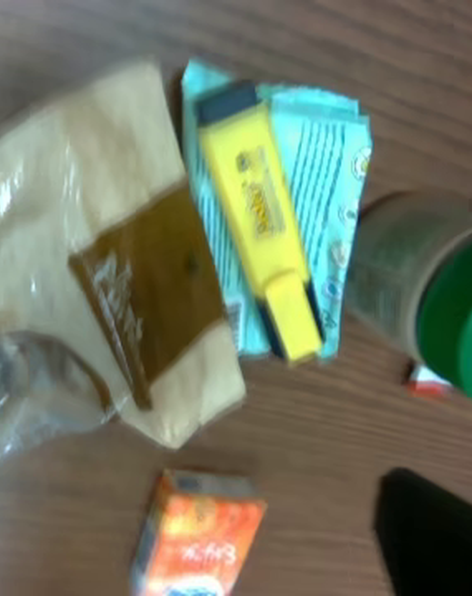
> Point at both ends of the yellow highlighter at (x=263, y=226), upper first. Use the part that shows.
(x=221, y=89) and (x=304, y=360)
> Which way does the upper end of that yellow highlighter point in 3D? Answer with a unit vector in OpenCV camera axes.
x=-0.28, y=-0.82, z=-0.50
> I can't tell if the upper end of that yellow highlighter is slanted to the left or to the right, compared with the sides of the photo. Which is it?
Left
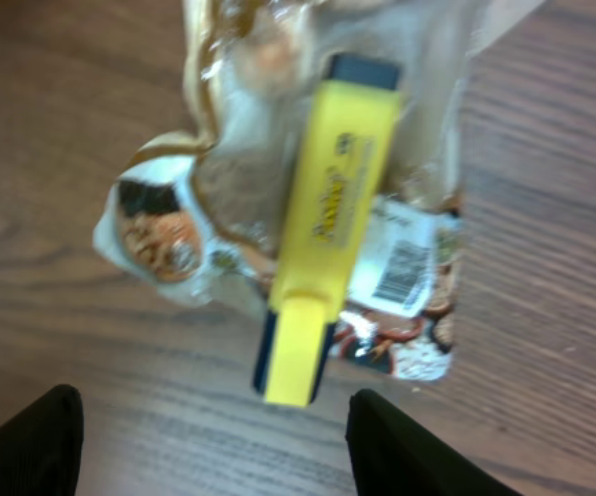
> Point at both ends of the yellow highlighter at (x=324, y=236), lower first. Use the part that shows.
(x=283, y=406) and (x=366, y=56)
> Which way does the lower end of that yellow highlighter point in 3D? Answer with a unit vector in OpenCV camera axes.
x=-0.22, y=0.96, z=0.17
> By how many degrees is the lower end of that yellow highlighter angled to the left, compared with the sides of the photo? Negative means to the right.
13
